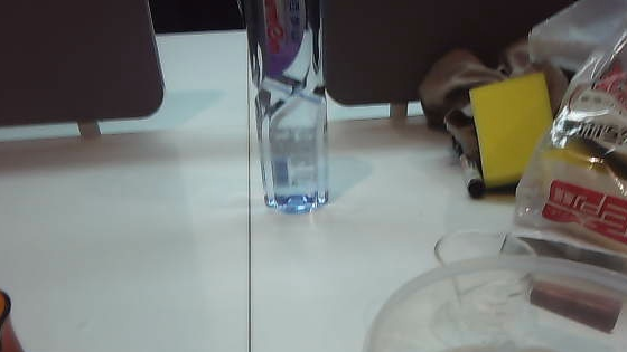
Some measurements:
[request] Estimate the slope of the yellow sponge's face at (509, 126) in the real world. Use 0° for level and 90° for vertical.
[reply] 46 degrees
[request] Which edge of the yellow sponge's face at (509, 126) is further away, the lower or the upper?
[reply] upper
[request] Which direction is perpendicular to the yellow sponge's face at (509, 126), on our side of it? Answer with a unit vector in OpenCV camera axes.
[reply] (-0.40, -0.38, -0.84)
